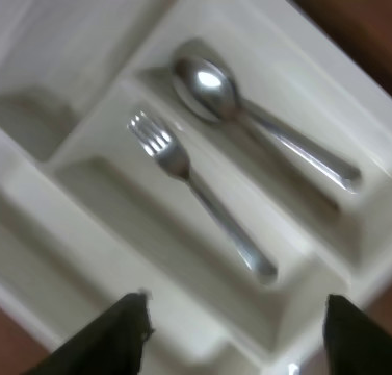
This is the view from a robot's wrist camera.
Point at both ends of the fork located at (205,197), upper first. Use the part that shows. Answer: (135,113) and (275,280)
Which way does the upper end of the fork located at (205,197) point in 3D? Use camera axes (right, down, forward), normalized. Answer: [-0.64, -0.76, -0.06]
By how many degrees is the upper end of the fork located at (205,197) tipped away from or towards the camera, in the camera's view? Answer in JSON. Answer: {"direction": "towards", "degrees": 6}
